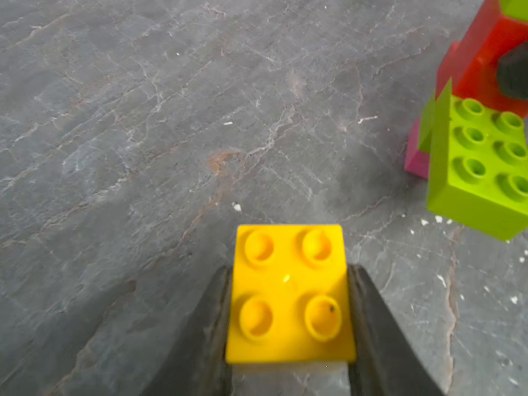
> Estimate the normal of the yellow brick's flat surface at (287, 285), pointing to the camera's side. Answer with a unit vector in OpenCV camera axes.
[-0.04, -0.45, -0.89]
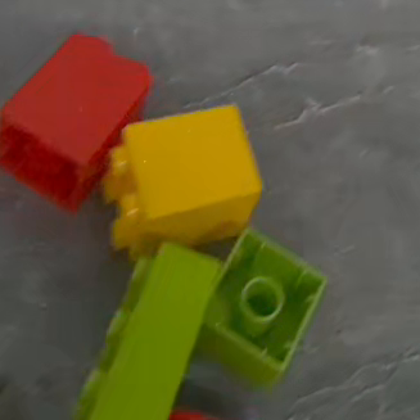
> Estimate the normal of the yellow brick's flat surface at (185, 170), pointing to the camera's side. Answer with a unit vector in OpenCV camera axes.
[0.21, -0.40, -0.89]
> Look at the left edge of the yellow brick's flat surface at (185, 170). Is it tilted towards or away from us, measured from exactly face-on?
towards
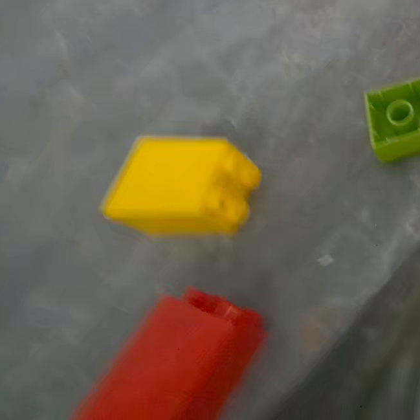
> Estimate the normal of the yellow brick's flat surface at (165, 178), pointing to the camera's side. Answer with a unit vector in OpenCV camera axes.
[-0.45, -0.32, -0.83]
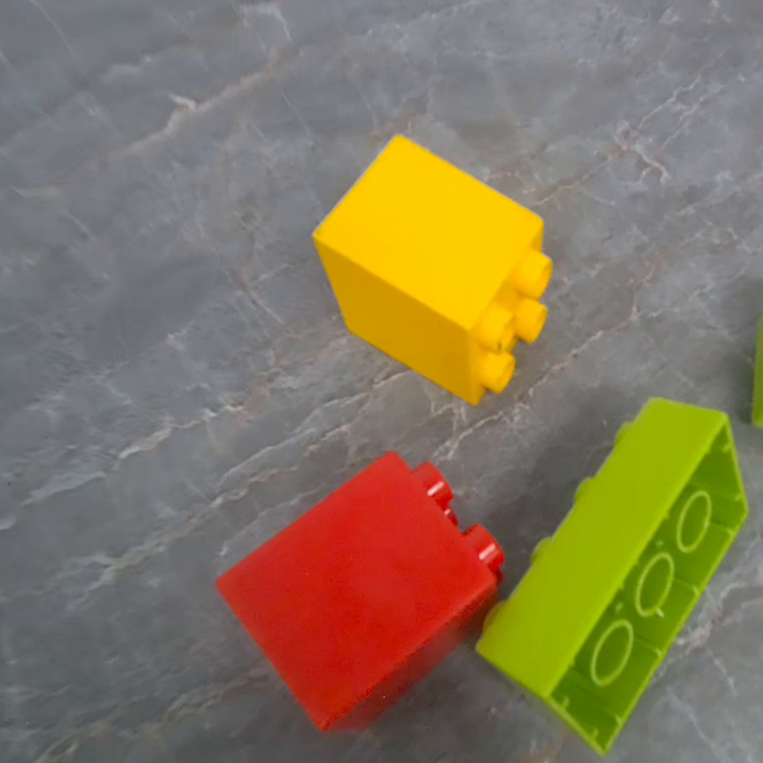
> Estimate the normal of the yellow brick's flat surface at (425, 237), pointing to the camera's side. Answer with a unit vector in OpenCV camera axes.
[-0.17, -0.47, -0.87]
